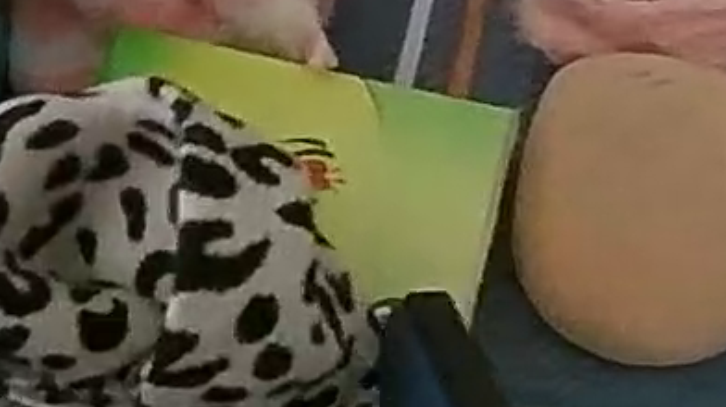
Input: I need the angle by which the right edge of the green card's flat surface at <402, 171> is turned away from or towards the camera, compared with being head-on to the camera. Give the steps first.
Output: Normal (right, down, forward): (0.01, -0.33, -0.94)
Result: 3° away.
